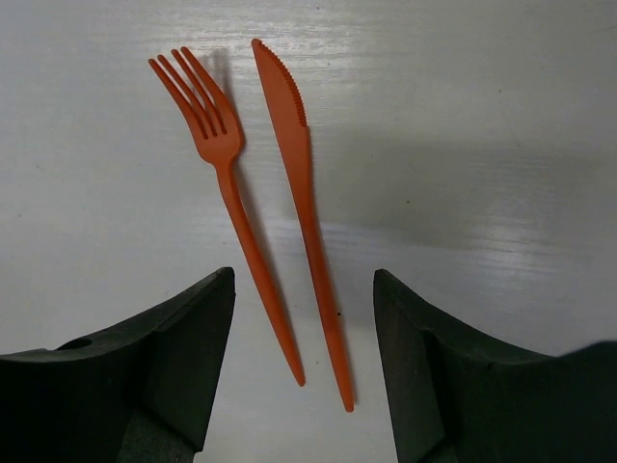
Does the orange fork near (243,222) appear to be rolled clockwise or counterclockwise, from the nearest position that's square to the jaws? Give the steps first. Ends: upper (183,46); lower (301,386)
Axis, lower to upper (right, down, forward): x=-0.26, y=-0.90, z=-0.34
Fingers: x=0.02, y=-0.77, z=0.64
Result: Counterclockwise.
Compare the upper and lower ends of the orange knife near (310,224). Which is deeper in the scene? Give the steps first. Ends: lower (350,411); upper (270,35)
Axis, upper to lower (right, down, forward): x=0.20, y=0.91, z=0.36
Result: The lower end.
